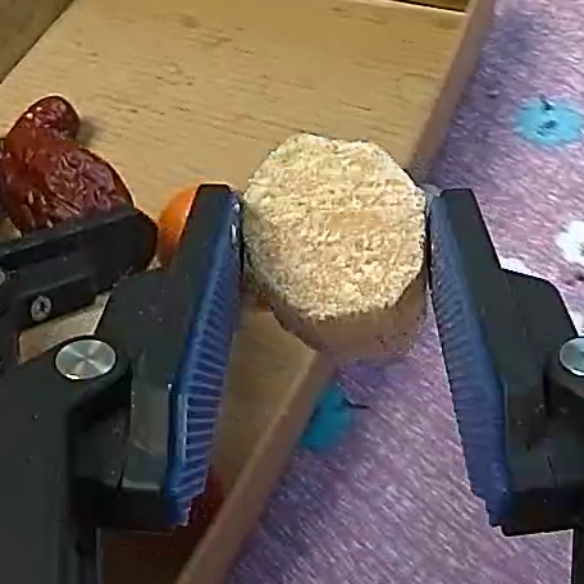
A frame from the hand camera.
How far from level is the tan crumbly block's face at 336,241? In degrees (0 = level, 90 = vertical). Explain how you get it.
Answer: Normal (right, down, forward): [-0.17, -0.22, -0.96]
Up: [-0.21, -0.46, -0.86]
Result: 15°
